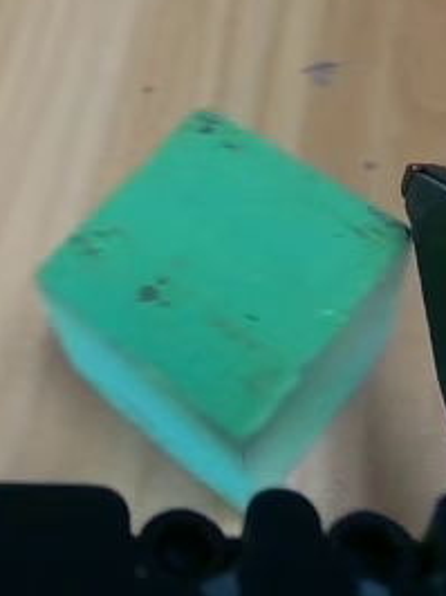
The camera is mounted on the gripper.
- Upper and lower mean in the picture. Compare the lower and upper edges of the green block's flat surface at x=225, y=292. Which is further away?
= upper
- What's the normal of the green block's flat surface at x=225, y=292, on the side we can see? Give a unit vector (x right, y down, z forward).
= x=-0.05, y=-0.45, z=-0.89
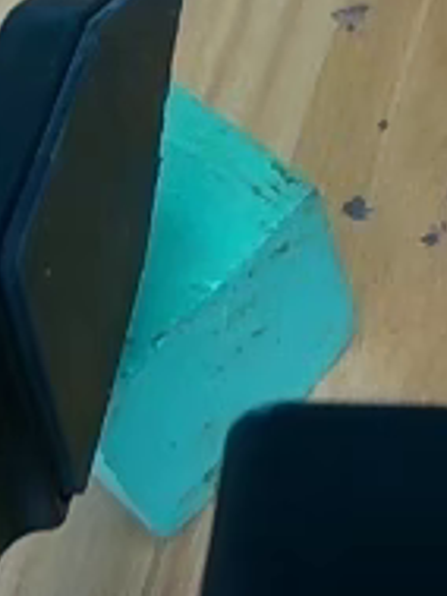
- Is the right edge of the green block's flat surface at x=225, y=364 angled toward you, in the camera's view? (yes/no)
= no
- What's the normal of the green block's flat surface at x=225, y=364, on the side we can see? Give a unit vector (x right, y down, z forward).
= x=0.67, y=0.54, z=-0.51
